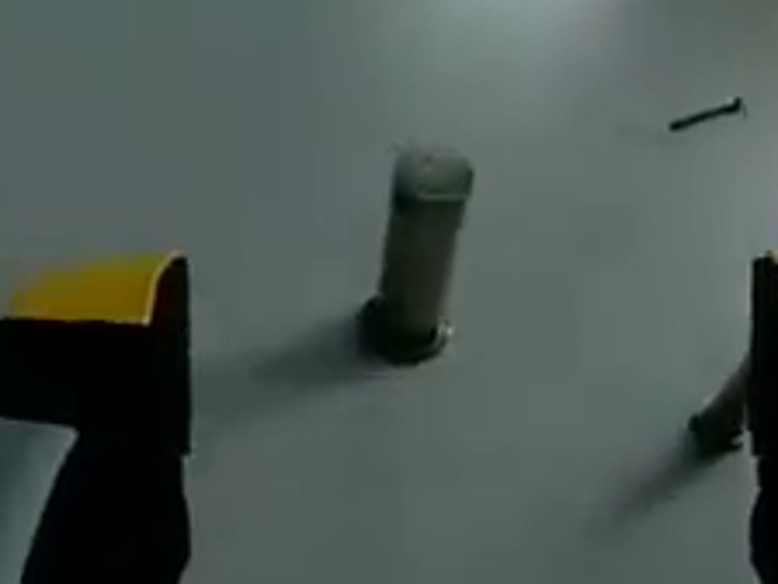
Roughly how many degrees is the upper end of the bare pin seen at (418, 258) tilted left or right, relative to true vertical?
1° left
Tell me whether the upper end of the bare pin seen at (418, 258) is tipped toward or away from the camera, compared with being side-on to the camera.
Toward
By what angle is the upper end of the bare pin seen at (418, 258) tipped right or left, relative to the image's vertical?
10° right
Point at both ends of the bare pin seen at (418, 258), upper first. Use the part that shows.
(437, 151) and (399, 364)
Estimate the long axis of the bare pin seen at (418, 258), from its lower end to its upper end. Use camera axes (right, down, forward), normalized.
(0.10, -0.66, -0.75)
